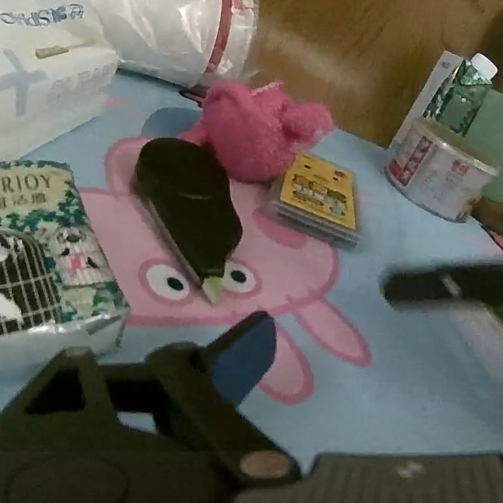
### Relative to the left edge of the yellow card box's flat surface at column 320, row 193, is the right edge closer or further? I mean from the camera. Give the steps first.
Normal (right, down, forward): [0.34, -0.74, -0.58]
Result: Further

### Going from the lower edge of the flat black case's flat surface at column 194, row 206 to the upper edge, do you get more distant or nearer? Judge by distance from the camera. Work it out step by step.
Normal (right, down, forward): [0.37, -0.64, -0.68]
Result: More distant

